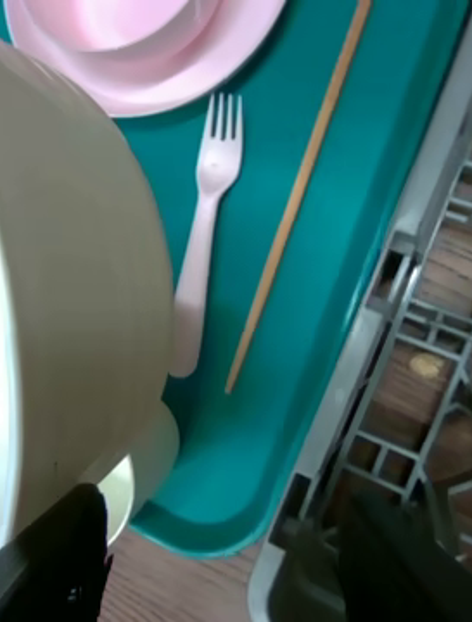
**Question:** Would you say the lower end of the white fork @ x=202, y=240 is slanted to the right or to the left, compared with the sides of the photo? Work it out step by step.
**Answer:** Ends: lower x=176, y=377; upper x=230, y=95
Result: To the left.

